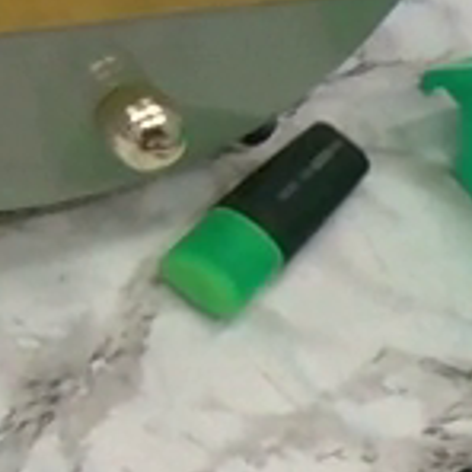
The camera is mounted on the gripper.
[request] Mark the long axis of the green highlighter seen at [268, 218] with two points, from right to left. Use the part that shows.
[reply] [351, 139] and [185, 298]
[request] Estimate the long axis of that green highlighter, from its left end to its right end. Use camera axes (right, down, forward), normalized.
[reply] [0.50, -0.49, 0.71]
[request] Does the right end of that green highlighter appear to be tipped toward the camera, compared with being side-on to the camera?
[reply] No
